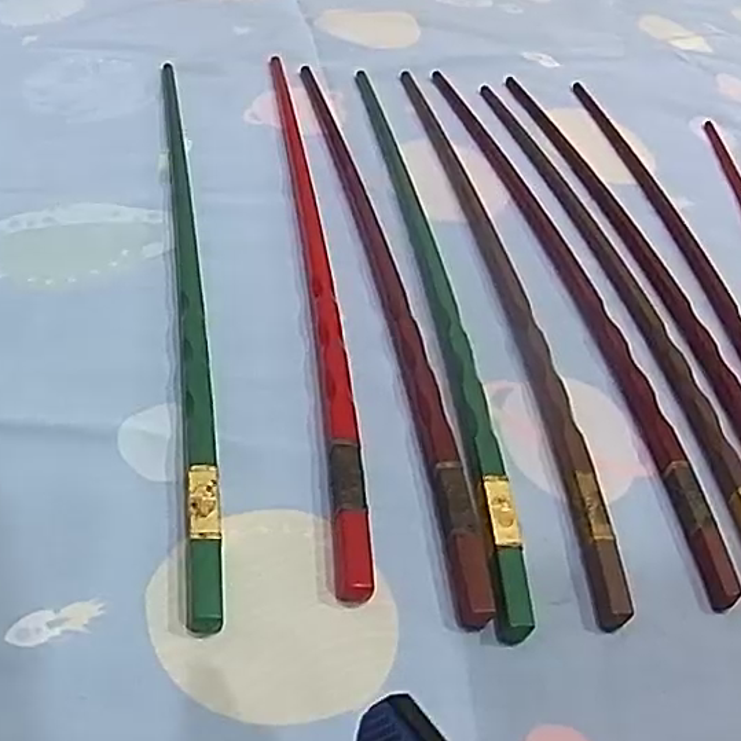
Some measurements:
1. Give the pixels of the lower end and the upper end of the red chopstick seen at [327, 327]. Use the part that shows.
[356, 602] and [274, 56]
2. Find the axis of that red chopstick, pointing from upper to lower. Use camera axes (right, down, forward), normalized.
(0.12, 0.73, -0.67)
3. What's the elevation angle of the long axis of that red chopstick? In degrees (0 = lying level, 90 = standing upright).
0 degrees.
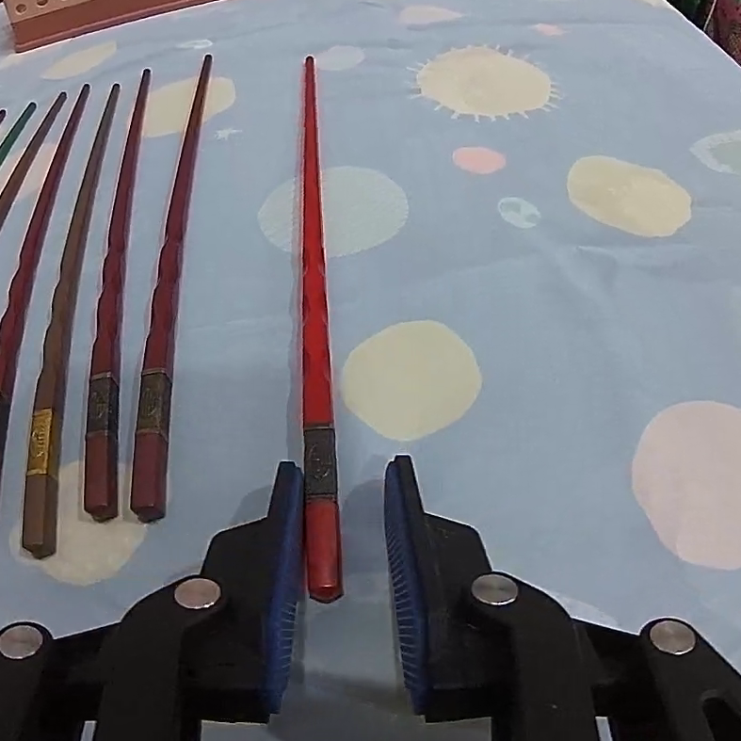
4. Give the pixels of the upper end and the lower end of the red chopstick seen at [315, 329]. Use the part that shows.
[308, 56] and [326, 602]
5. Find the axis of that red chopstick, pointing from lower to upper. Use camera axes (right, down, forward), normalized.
(-0.08, -0.81, 0.58)
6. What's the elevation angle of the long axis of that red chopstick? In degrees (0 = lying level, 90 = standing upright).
1 degree.
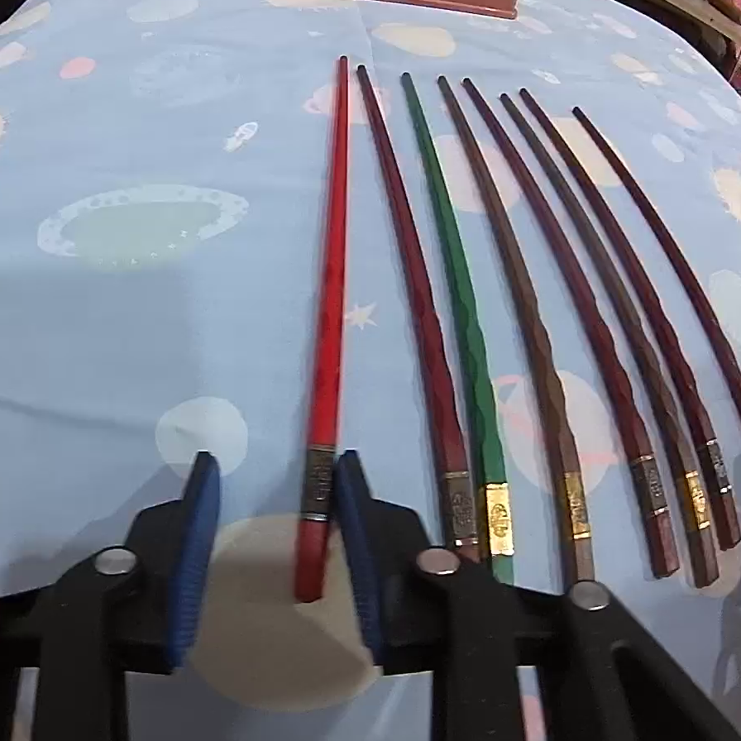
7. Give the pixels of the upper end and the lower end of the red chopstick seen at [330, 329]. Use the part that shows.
[343, 56] and [305, 602]
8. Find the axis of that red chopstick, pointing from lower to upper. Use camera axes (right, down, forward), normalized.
(0.02, -0.89, 0.45)
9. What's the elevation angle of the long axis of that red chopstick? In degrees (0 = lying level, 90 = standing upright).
0 degrees.
